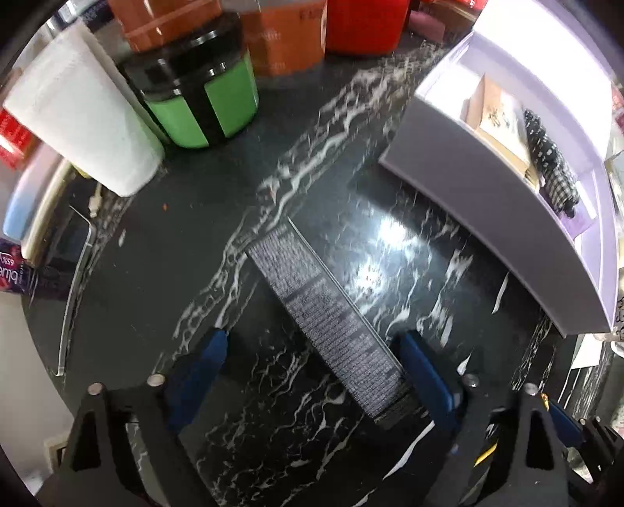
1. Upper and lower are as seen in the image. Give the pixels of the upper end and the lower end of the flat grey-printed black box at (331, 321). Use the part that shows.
(268, 233) and (395, 407)
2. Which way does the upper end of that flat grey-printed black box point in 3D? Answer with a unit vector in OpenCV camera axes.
(-0.58, -0.78, 0.24)
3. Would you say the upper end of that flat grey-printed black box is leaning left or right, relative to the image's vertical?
left
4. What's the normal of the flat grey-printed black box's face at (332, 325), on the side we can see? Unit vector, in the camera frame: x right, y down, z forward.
(0.01, -0.30, -0.96)
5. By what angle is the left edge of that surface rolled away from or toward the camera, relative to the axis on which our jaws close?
away by 1 degree
